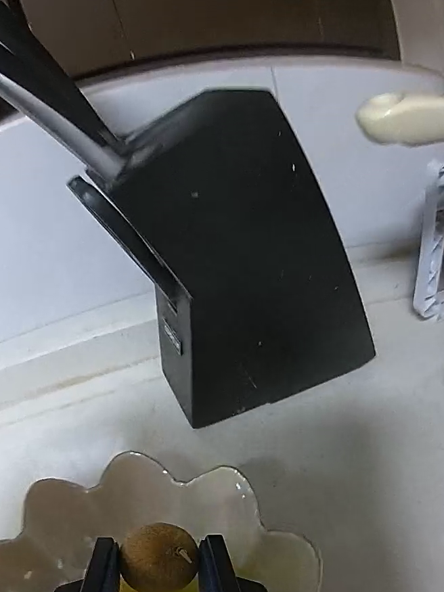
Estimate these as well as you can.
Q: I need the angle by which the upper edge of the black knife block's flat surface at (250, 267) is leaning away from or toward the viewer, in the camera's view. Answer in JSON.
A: {"direction": "toward", "degrees": 27}
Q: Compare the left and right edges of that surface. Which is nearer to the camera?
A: Left.
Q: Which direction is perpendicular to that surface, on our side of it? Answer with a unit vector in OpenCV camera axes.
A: (0.37, 0.46, -0.81)
